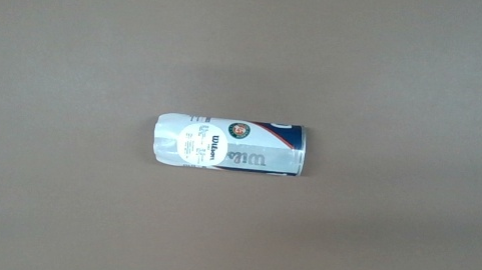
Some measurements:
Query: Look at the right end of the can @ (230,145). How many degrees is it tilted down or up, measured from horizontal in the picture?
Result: 6° down.
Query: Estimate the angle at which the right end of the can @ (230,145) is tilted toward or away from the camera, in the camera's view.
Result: 2° toward the camera.
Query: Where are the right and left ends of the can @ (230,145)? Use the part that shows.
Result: (305,153) and (154,137)
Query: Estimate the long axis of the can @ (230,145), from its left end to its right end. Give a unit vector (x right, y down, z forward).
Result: [0.99, 0.11, -0.01]
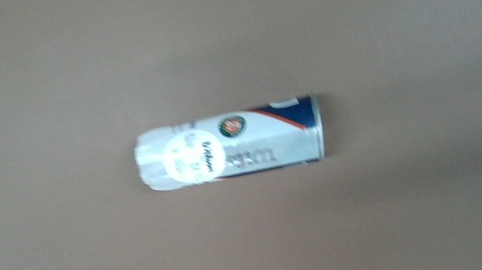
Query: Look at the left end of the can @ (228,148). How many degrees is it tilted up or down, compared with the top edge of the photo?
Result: 13° down.
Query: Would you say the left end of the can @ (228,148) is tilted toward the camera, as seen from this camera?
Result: No.
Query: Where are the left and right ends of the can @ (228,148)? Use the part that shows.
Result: (137,170) and (322,127)
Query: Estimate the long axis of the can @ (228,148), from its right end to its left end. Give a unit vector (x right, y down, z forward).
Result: [-0.97, 0.22, 0.10]
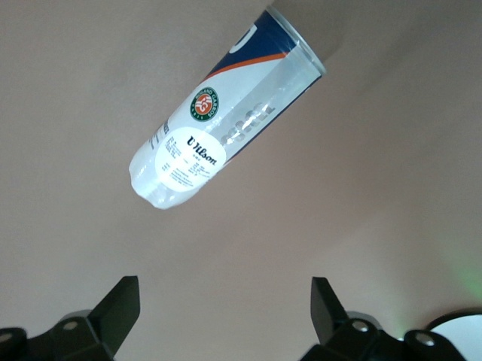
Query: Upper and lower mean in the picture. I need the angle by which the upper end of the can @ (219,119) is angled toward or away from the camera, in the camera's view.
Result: 19° toward the camera.
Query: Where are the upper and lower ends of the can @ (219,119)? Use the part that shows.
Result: (300,35) and (144,199)
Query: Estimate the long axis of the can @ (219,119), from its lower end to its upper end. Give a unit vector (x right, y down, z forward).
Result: [0.69, -0.63, -0.36]
